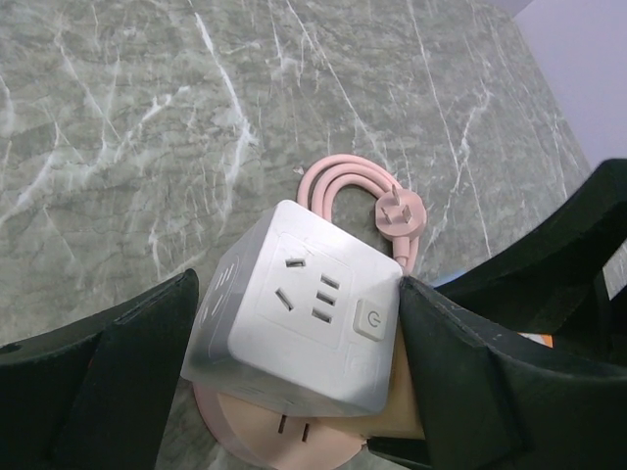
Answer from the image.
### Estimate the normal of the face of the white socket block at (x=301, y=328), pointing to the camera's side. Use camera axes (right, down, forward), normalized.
[0.49, -0.39, -0.78]

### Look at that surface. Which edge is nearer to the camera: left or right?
left

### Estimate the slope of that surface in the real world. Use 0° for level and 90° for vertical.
4°

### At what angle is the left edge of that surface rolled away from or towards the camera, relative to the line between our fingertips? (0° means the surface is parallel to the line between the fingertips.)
29° towards

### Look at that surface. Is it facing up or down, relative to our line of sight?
up

